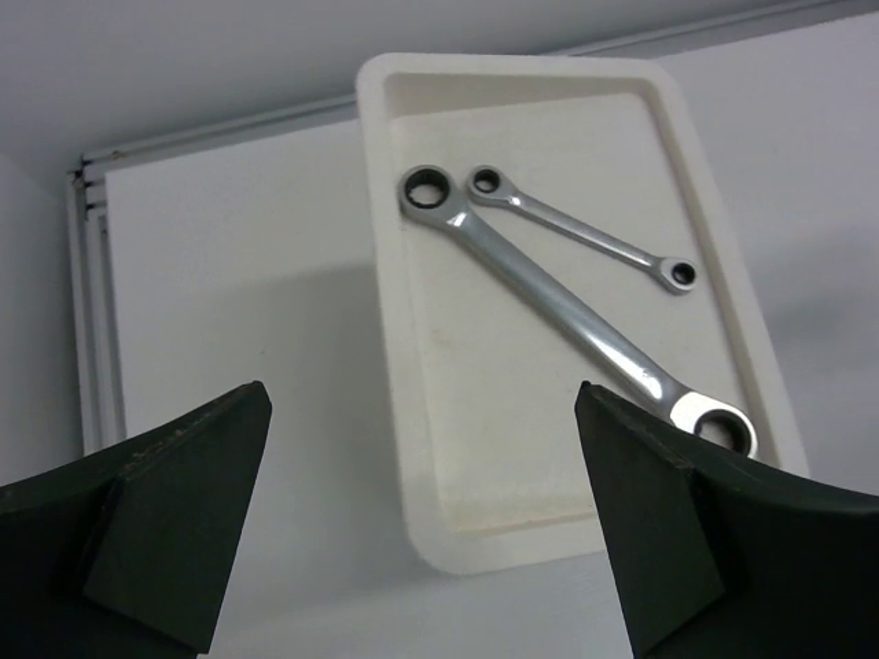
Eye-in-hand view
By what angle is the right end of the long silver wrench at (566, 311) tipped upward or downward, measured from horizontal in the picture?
downward by 40°
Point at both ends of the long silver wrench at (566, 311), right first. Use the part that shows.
(749, 462) and (402, 176)
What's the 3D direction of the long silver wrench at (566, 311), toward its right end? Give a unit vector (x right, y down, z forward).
[0.74, 0.65, -0.19]
